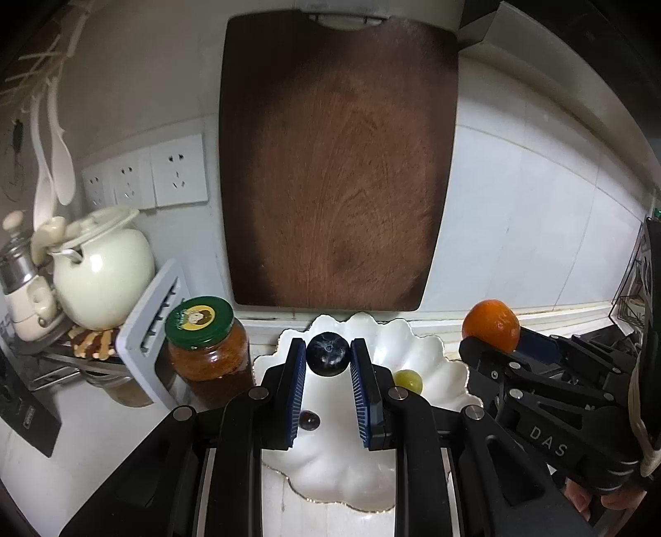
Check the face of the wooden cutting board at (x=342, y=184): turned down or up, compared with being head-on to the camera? Down
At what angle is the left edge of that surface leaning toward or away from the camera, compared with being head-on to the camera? Toward by 4 deg
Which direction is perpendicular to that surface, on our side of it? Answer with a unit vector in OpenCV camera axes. (0.02, 0.48, -0.88)
